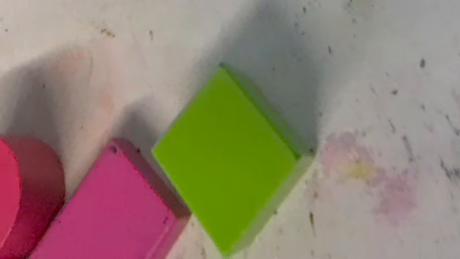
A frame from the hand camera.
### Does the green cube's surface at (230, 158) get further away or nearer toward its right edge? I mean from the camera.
nearer

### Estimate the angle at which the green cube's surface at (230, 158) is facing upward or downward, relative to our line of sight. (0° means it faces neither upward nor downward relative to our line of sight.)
1° upward

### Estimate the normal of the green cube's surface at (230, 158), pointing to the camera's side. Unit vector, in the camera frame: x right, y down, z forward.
(-0.23, -0.05, -0.97)

